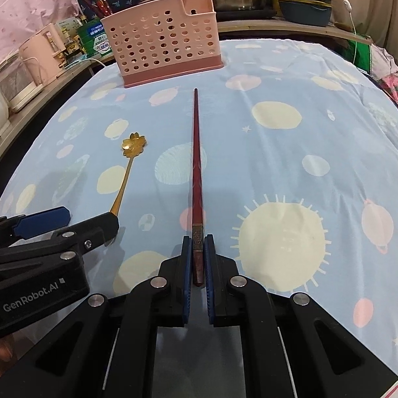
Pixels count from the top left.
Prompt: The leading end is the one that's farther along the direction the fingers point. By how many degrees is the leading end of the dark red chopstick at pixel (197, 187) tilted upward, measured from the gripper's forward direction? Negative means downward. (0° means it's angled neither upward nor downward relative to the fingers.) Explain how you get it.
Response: Ends: upper (195, 88); lower (199, 286)
Axis, lower to upper (right, down, forward): [-0.02, -0.80, 0.59]
Fingers: [0.00, -0.29, 0.96]
Result: 37

